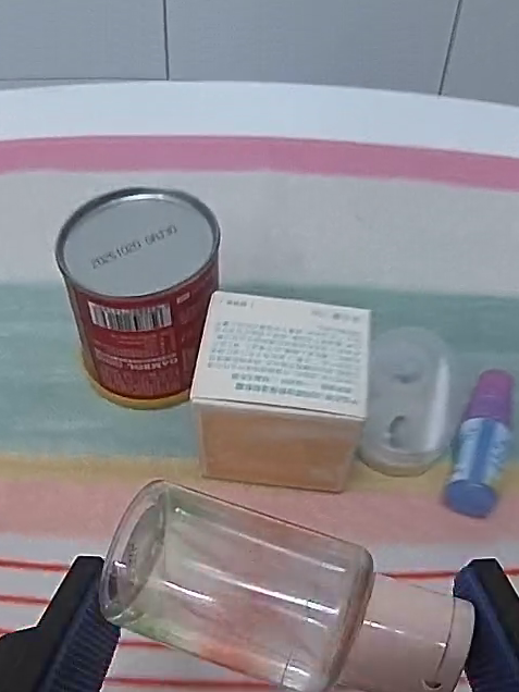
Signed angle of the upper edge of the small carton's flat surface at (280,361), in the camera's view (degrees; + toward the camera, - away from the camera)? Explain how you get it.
Normal (right, down, forward): [0.04, -0.59, -0.80]
Result: -35

